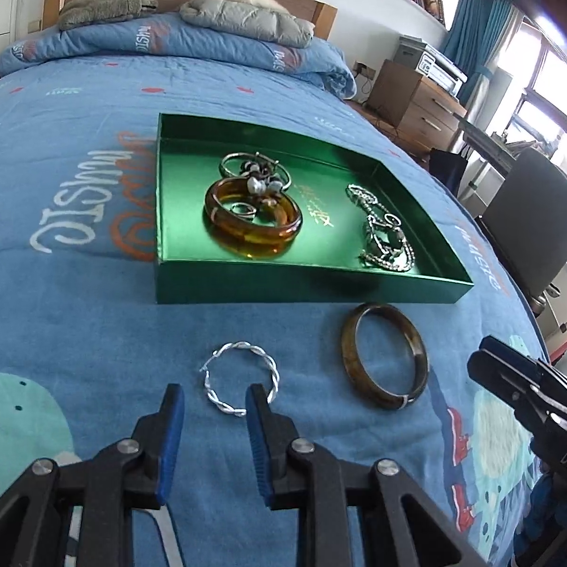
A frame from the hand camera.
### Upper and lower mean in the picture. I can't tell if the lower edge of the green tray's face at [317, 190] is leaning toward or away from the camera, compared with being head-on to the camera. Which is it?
toward the camera

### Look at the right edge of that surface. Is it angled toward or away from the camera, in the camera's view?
away from the camera

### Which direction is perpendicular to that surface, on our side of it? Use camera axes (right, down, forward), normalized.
x=0.37, y=-0.60, z=-0.71

